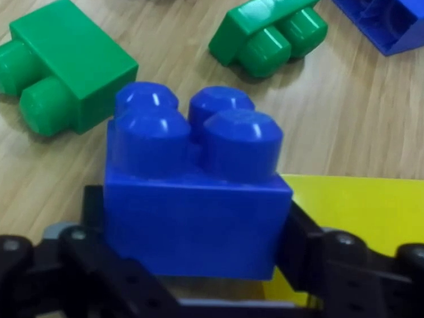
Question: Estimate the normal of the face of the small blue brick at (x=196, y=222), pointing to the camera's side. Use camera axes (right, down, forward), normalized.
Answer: x=0.21, y=0.39, z=-0.90

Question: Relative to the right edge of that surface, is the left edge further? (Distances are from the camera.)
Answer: no

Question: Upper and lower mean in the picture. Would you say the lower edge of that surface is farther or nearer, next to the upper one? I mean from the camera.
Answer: farther

